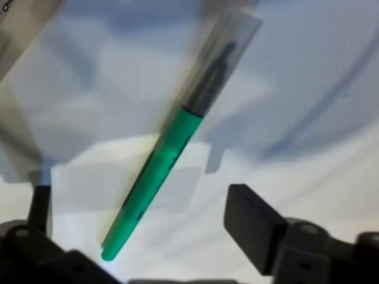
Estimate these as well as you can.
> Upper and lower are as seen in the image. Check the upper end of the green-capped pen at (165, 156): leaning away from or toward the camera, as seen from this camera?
Toward
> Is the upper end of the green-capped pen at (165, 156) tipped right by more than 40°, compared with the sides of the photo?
No
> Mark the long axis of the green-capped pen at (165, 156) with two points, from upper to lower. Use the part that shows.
(235, 43) and (102, 259)
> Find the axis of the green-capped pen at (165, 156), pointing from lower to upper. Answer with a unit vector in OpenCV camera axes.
(0.49, -0.82, -0.31)
